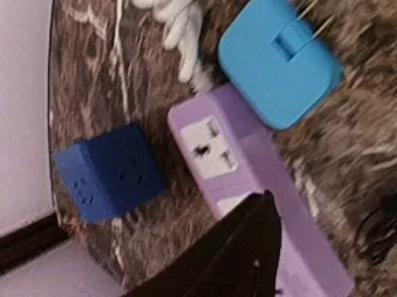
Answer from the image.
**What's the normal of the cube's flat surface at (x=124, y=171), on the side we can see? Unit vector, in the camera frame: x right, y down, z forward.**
x=0.59, y=-0.22, z=-0.78

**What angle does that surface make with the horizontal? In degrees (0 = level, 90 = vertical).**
89°

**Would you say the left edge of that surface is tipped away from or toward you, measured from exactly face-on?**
Toward me

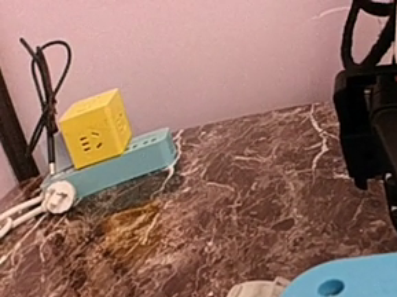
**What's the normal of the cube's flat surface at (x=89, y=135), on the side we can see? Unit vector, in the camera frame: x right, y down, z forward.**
x=-0.02, y=0.37, z=-0.93

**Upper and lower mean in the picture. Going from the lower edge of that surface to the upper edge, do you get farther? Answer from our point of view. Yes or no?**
No

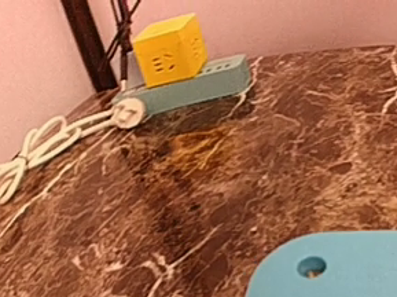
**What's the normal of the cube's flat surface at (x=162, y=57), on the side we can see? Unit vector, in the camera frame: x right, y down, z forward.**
x=-0.19, y=0.52, z=-0.83

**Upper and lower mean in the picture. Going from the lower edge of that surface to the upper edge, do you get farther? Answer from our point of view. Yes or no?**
No

